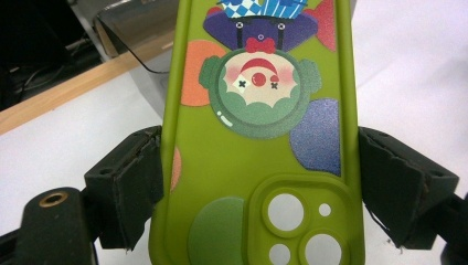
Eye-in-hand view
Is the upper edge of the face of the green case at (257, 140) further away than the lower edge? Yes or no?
yes

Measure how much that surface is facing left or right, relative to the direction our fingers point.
2° left

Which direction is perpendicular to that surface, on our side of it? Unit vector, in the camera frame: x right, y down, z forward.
[-0.04, -0.20, -0.98]

